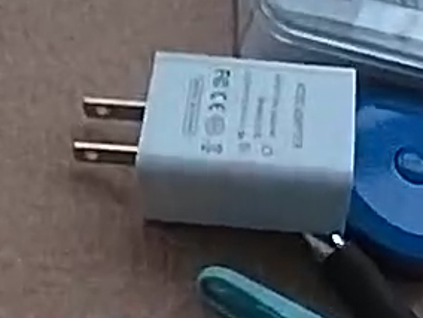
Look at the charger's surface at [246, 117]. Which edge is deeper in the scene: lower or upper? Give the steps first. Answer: Normal (right, down, forward): (0.01, -0.56, -0.83)
Result: upper
